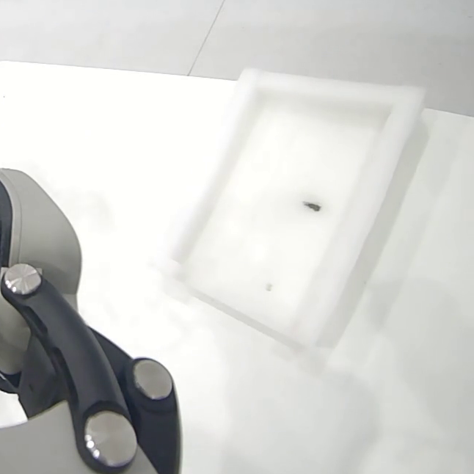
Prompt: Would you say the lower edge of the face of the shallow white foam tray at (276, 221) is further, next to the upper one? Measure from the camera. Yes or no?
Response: no

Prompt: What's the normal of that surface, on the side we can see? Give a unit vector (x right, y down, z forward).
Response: (-0.19, -0.21, -0.96)

